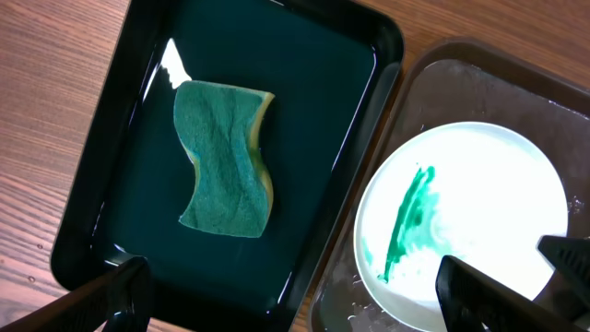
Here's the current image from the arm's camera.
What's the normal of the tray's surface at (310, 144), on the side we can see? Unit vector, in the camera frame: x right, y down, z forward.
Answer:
[0.05, 0.12, -0.99]
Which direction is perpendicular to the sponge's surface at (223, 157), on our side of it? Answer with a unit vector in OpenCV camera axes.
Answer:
[0.05, 0.13, -0.99]
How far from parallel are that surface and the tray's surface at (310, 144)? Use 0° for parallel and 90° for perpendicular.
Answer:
1 degree
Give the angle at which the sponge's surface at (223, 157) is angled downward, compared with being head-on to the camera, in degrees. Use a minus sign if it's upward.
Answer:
6
